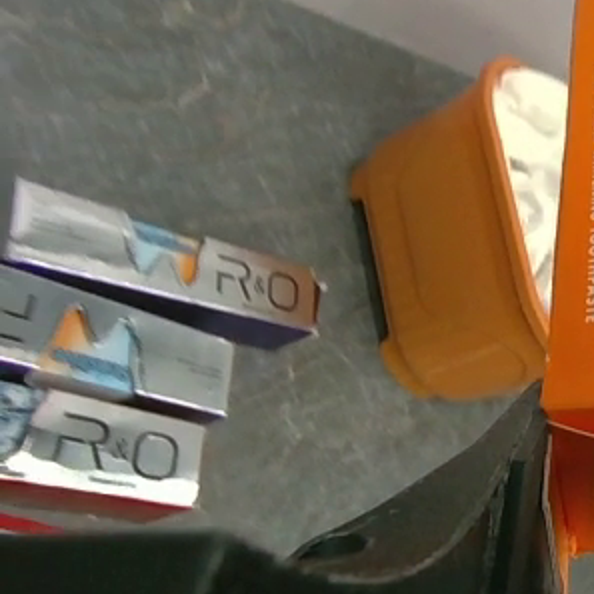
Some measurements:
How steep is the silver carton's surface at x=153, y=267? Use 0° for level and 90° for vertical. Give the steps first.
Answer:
Normal (right, down, forward): (0.64, -0.29, -0.71)
Up: (0.65, -0.29, -0.70)
Result: 1 degree
